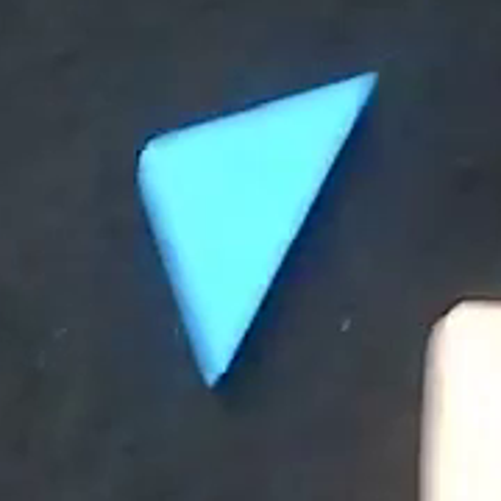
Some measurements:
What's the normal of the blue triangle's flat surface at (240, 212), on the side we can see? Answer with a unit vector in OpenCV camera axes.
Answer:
x=0.09, y=-0.32, z=-0.94
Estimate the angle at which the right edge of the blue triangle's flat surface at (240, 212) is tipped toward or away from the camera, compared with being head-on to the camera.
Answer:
away by 5°
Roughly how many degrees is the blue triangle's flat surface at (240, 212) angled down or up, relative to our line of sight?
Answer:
up by 21°
